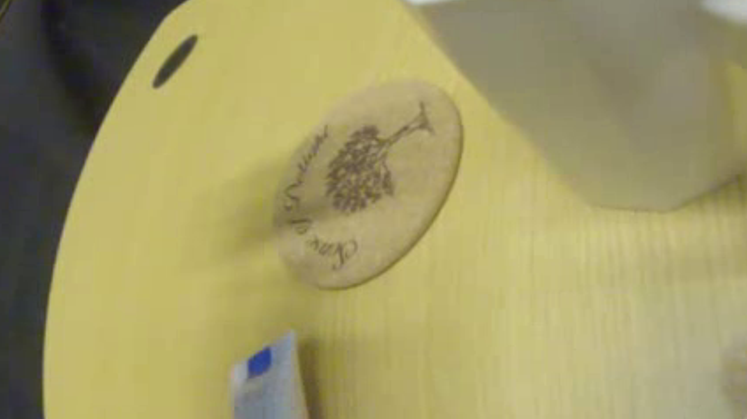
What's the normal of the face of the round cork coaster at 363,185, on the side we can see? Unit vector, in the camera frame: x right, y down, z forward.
[-0.63, -0.36, -0.68]

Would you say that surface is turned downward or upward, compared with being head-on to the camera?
Up.

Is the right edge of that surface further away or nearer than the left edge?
Nearer.

